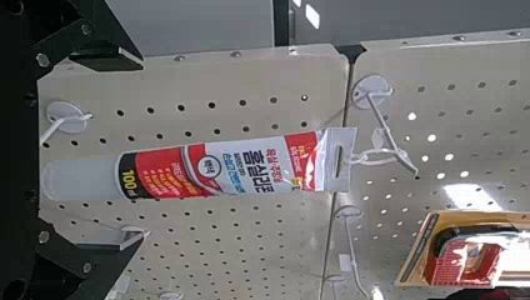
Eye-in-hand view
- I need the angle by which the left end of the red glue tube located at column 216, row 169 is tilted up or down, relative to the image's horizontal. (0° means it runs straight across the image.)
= 5 degrees down
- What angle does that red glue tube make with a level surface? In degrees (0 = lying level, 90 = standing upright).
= 1 degree
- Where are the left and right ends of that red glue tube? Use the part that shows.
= column 43, row 185 and column 358, row 156
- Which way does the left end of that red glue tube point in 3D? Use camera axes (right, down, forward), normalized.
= (-1.00, 0.09, -0.01)
